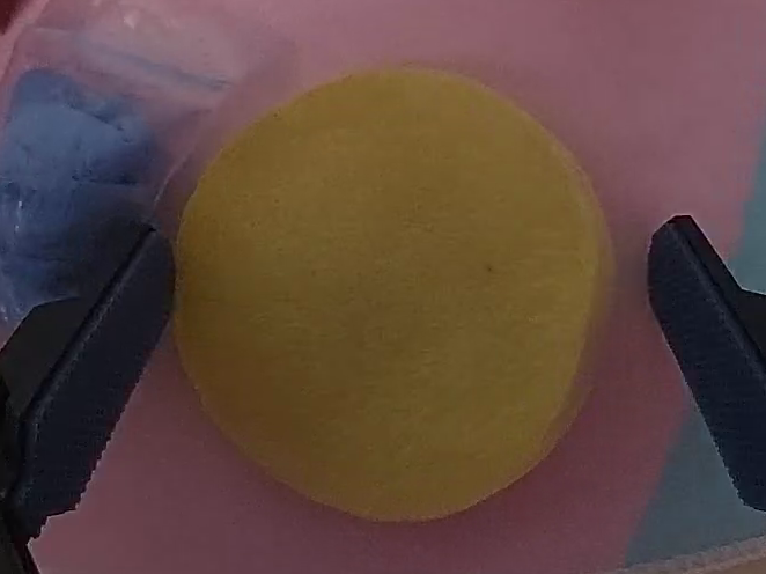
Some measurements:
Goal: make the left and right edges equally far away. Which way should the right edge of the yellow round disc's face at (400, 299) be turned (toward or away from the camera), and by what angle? turn it away from the camera by 5 degrees
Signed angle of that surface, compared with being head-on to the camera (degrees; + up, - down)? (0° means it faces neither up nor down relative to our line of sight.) -1
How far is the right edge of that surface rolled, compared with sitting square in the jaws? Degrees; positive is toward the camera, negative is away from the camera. 5
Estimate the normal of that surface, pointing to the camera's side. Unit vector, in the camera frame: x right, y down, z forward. (-0.12, 0.00, -0.99)
